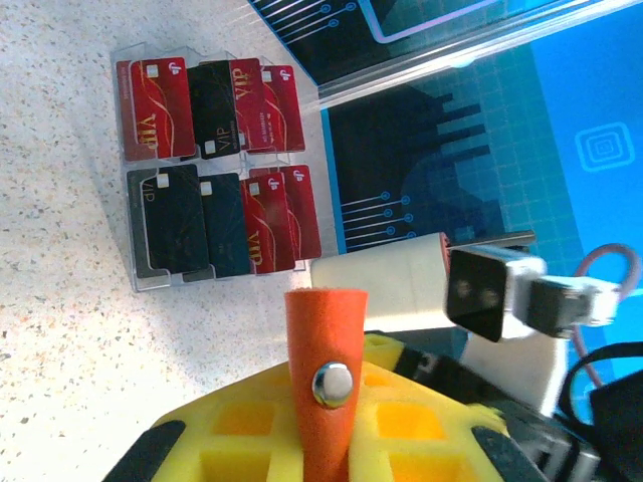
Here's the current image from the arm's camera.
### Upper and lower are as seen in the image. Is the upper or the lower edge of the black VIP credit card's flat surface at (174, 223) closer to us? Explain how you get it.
Normal (right, down, forward): x=0.13, y=-0.15, z=-0.98
Result: lower

